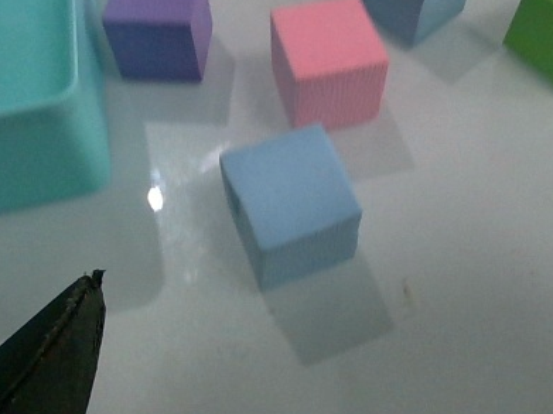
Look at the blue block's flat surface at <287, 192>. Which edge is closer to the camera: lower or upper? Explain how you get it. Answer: Normal (right, down, forward): (0.01, -0.46, -0.89)
Result: The lower edge.
